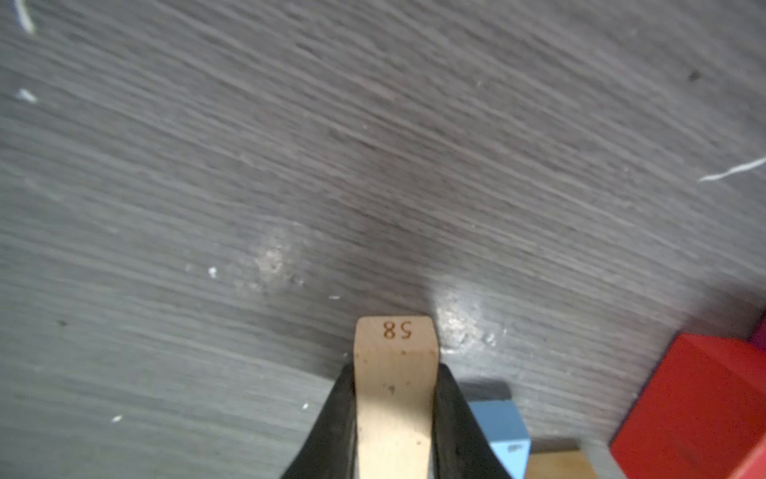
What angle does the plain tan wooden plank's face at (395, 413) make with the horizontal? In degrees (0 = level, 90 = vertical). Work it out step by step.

Normal (right, down, forward): [0.00, 0.36, -0.93]
Up: [0.02, 0.38, -0.92]
Result: 1 degree.

